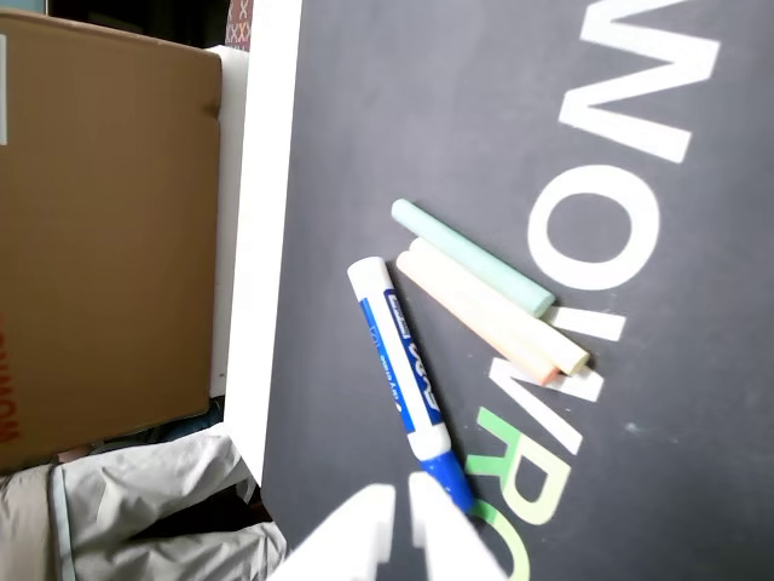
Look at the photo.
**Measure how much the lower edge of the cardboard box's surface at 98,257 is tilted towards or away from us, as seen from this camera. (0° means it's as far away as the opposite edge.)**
17 degrees away

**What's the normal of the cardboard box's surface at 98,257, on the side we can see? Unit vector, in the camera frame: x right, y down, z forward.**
[0.56, 0.35, -0.75]

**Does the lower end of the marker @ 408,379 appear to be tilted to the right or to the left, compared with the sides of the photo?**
right

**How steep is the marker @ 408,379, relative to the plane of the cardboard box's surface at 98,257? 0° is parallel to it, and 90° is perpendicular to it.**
45 degrees

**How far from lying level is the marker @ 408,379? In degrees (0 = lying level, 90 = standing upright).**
2 degrees

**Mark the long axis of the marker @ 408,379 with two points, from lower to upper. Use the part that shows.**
462,517 and 361,259

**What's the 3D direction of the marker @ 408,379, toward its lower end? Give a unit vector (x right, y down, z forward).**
[0.36, 0.90, -0.26]

